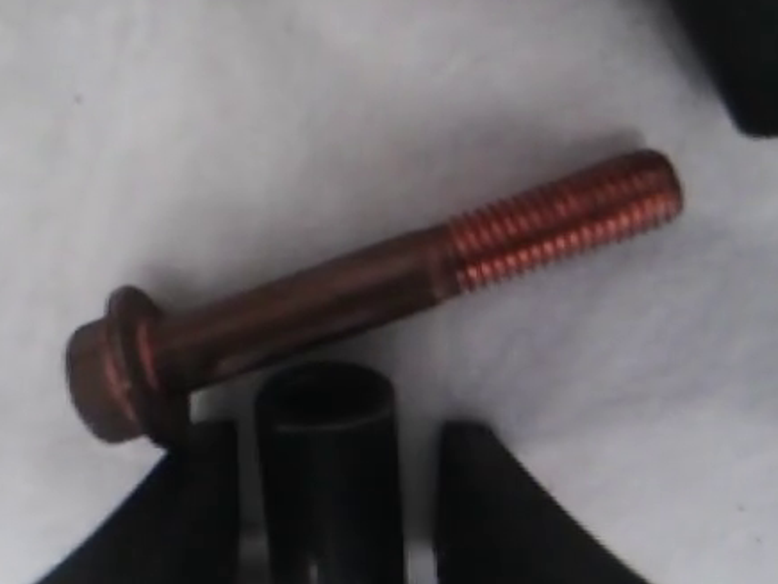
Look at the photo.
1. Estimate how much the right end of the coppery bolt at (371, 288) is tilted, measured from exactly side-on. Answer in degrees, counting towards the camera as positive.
2
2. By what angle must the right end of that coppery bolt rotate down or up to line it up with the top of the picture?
turn it 20° down
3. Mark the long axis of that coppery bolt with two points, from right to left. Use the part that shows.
(677, 177) and (72, 396)
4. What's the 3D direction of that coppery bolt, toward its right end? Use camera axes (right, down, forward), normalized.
(0.94, -0.34, -0.02)
